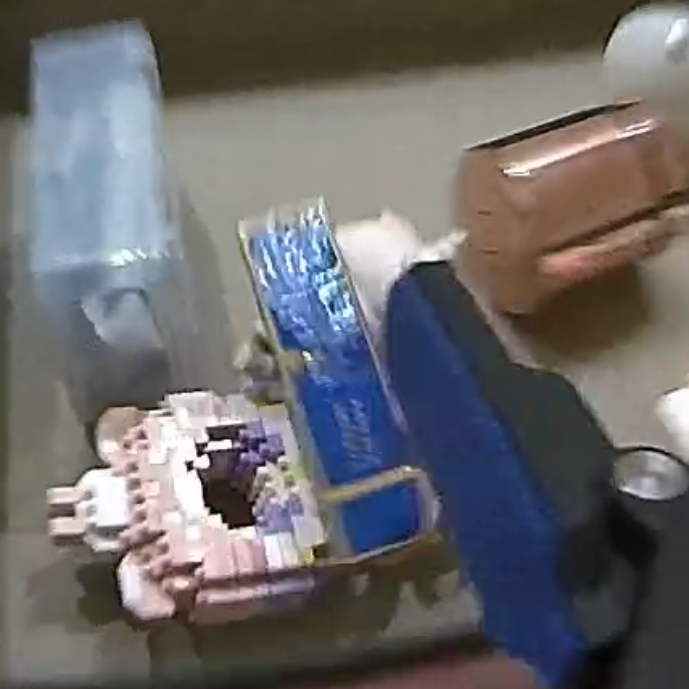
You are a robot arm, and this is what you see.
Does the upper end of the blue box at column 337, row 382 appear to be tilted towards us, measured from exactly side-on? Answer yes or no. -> no
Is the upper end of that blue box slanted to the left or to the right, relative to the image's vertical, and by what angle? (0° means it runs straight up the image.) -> 16° left
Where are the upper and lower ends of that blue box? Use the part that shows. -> column 285, row 210 and column 385, row 554
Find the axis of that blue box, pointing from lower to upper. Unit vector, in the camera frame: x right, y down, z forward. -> (-0.28, -0.88, 0.40)
